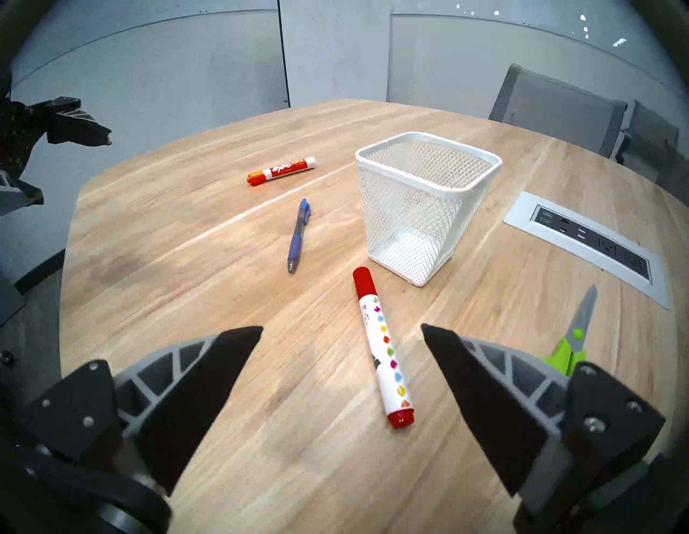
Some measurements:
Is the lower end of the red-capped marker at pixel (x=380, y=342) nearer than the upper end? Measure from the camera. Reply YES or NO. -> YES
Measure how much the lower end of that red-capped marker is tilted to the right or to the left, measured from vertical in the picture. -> 15 deg to the right.
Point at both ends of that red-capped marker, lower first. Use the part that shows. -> (x=403, y=427) and (x=359, y=266)
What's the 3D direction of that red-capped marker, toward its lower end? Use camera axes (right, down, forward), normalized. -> x=0.15, y=0.68, z=-0.72
